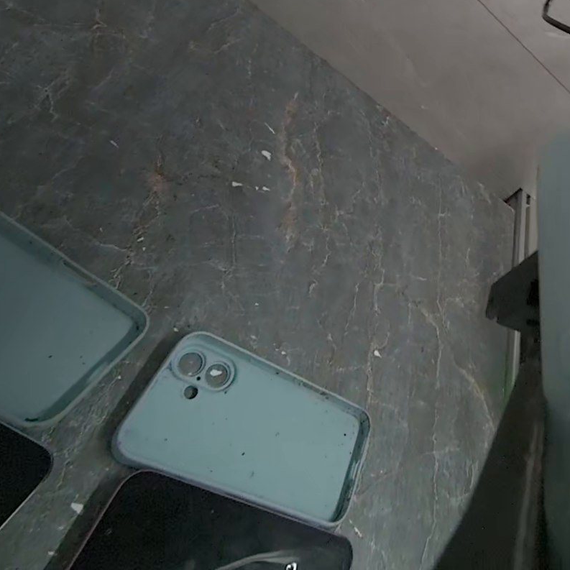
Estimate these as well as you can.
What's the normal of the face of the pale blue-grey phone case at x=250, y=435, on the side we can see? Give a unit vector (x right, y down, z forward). [0.45, -0.45, -0.77]
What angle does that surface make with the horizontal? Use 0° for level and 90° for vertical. 0 degrees
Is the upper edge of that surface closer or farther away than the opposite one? farther away
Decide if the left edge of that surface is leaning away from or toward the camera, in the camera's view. toward
